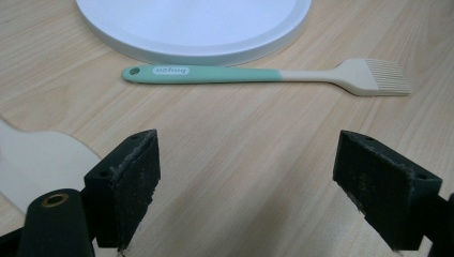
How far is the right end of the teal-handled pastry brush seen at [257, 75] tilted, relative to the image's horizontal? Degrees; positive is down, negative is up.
0

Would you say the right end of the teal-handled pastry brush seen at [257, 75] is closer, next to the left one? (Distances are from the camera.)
no

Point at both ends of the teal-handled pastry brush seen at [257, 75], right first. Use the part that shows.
[413, 77] and [121, 75]

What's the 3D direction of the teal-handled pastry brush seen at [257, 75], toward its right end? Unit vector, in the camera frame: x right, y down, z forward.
(1.00, -0.01, 0.08)

